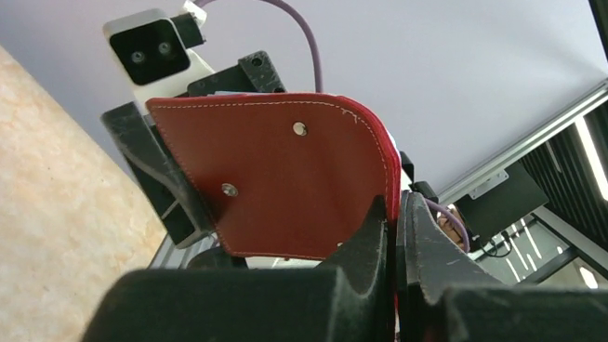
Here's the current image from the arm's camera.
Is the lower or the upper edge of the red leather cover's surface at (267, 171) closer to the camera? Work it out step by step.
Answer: Normal (right, down, forward): (-0.50, 0.56, -0.66)
Result: Upper.
